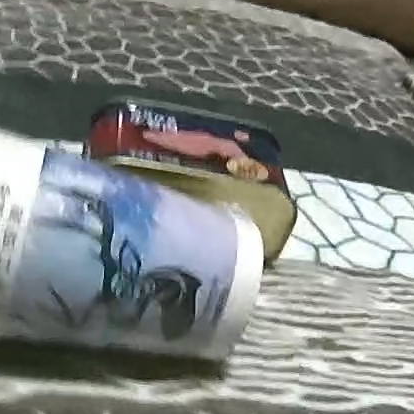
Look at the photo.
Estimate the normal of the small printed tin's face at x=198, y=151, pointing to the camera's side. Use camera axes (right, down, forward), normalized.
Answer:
[0.28, -0.79, -0.55]
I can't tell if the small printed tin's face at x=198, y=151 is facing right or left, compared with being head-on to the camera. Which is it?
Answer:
Right.
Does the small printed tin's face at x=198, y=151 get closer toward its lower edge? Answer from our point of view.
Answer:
Yes.
